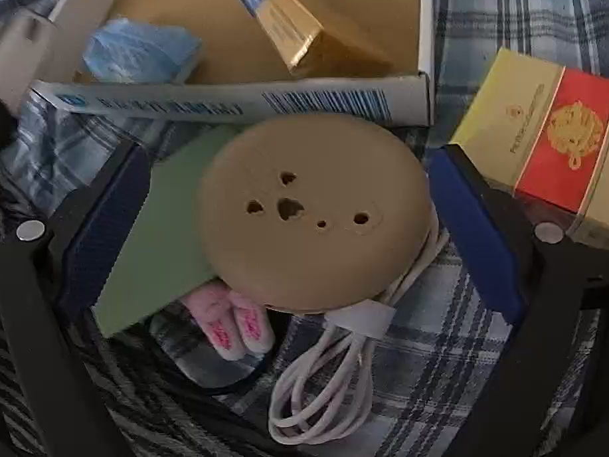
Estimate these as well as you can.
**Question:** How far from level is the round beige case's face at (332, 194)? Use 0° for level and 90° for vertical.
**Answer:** 16 degrees

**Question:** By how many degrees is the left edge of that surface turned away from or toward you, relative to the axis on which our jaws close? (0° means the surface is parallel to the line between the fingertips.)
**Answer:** 7 degrees away

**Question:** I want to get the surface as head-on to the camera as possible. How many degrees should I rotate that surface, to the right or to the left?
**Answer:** turn it 2 degrees right

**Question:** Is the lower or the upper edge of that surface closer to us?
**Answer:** lower

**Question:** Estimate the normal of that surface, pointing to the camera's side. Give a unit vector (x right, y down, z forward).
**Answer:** [-0.08, -0.38, -0.92]

